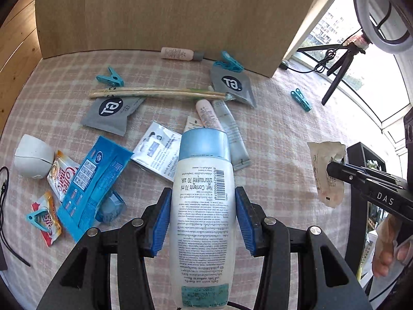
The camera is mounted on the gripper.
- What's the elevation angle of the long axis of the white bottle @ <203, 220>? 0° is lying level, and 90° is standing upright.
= 9 deg.
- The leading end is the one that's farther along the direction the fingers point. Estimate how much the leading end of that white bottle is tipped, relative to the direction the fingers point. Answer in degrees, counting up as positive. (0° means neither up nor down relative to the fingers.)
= 46
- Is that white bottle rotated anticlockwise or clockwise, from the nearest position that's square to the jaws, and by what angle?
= Clockwise by 1 deg.
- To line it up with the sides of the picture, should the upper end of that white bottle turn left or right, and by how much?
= Turn it left by 1 deg.
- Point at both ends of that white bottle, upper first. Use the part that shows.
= <205, 128> and <202, 309>
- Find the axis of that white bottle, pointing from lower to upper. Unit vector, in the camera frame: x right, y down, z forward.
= [0.01, -0.90, 0.44]
